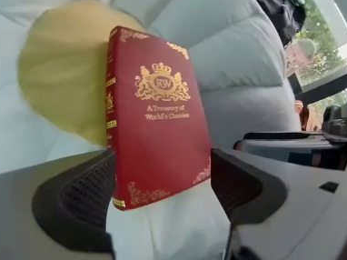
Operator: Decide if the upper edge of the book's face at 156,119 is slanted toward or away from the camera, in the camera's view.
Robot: away from the camera
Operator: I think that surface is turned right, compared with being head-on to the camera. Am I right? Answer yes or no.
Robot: yes
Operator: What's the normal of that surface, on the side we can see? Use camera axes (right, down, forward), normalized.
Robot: [0.59, -0.12, -0.80]
